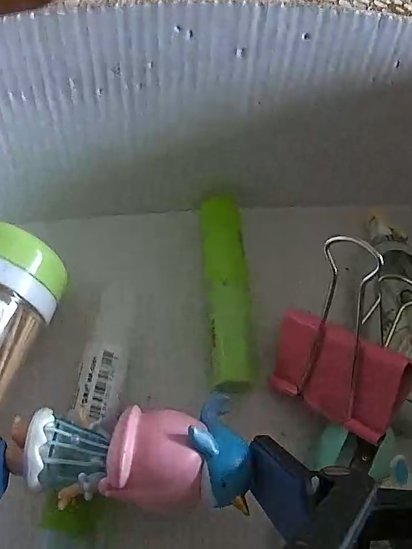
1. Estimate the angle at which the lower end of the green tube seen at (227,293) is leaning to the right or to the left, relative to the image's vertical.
5 degrees right
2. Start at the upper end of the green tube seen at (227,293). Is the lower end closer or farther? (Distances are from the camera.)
Closer
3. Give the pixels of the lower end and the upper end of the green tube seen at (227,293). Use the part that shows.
(234,391) and (218,196)
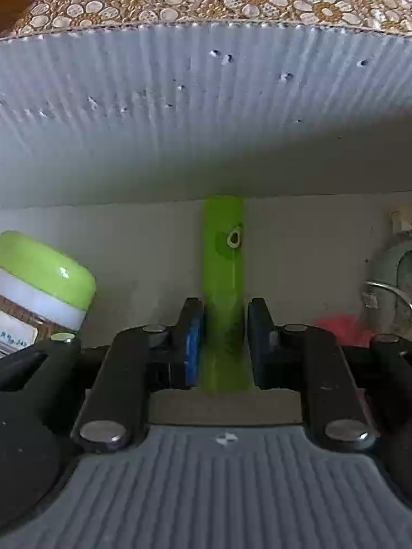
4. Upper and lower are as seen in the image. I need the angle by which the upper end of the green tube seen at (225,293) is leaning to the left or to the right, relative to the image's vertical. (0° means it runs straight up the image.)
2 degrees left
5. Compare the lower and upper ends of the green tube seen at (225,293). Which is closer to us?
Lower
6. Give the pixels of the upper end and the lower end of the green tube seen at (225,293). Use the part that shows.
(221,195) and (228,391)
